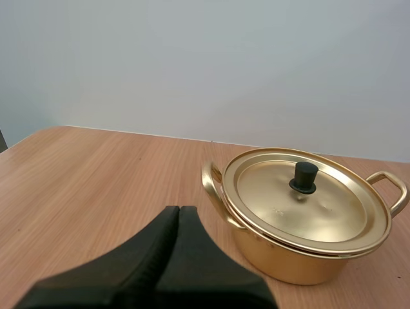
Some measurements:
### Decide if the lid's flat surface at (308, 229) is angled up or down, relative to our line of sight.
up

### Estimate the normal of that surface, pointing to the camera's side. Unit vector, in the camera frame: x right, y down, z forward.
(0.07, -0.87, -0.49)

